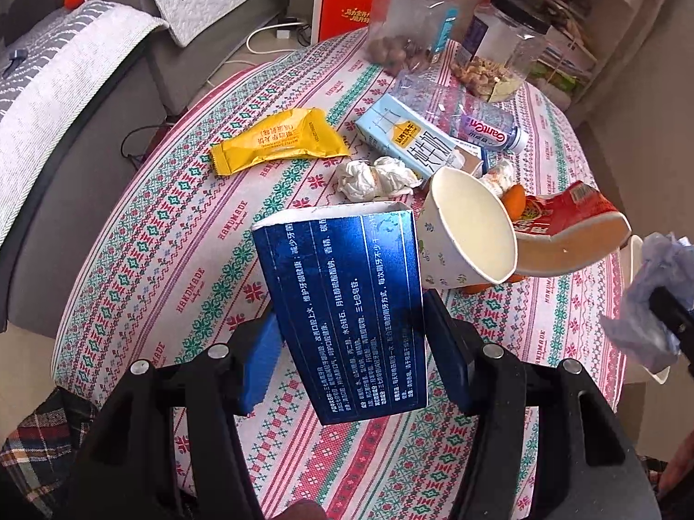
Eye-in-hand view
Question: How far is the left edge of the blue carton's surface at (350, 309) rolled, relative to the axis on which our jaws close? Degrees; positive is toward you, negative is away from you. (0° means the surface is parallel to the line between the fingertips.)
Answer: 5

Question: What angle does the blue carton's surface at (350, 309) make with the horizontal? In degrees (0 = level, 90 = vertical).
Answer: 37 degrees.

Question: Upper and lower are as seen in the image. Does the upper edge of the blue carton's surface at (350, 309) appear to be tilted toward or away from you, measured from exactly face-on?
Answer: Toward.

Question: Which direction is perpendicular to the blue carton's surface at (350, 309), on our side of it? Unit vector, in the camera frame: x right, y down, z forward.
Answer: (0.07, 0.29, -0.95)

